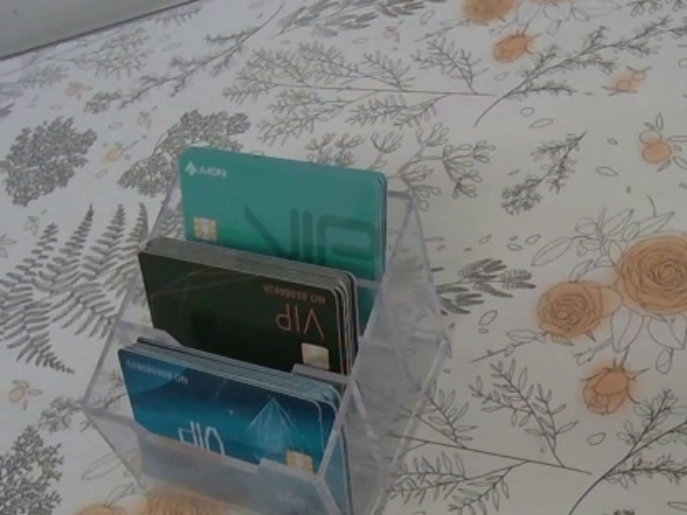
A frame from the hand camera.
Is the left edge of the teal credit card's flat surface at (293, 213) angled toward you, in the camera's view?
no

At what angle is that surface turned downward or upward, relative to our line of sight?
downward by 3°

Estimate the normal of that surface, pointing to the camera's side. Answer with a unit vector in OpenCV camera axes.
[-0.56, 0.09, -0.83]

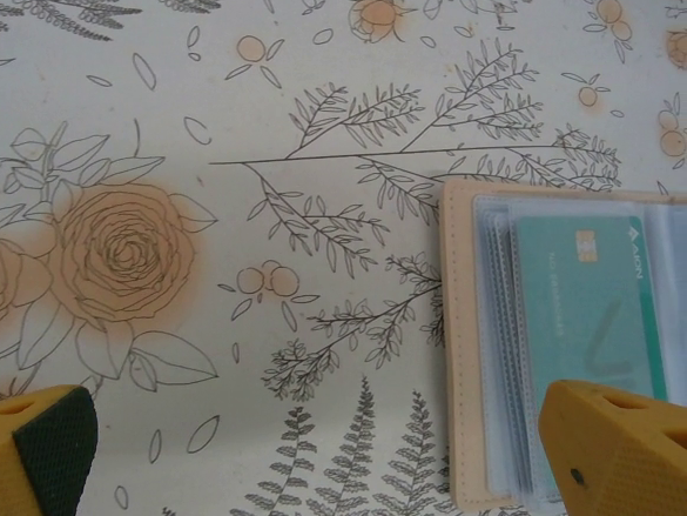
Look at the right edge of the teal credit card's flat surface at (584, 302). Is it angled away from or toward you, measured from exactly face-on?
away from me

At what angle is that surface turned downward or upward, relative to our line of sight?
upward by 2°

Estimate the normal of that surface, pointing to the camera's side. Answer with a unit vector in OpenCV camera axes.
[0.30, -0.09, -0.95]

